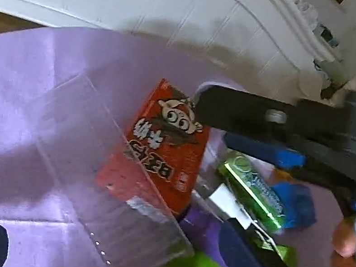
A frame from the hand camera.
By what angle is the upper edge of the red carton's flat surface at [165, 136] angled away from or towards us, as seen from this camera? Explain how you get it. Normal (right, down, forward): (0.44, -0.51, -0.74)
Result: Away from us by 33°
